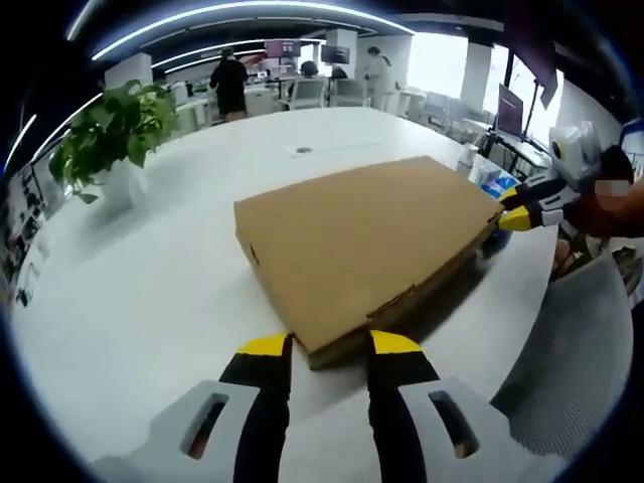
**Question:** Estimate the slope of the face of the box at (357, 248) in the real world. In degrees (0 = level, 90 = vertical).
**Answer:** 1 degree

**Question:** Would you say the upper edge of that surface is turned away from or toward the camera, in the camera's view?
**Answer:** away

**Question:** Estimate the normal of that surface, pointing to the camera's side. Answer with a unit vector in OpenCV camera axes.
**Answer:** (0.02, -0.69, -0.72)

